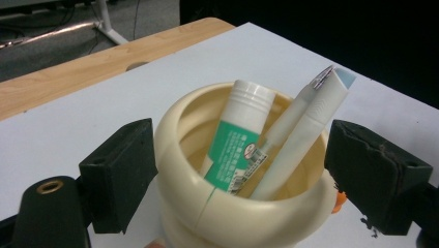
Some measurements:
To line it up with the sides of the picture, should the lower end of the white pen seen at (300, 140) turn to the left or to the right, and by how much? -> Turn it right by 35°
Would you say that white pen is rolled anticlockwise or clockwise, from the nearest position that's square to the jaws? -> Clockwise
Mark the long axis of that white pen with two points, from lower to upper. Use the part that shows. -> (257, 202) and (347, 72)
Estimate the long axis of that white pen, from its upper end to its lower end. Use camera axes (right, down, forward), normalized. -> (-0.51, 0.84, 0.17)
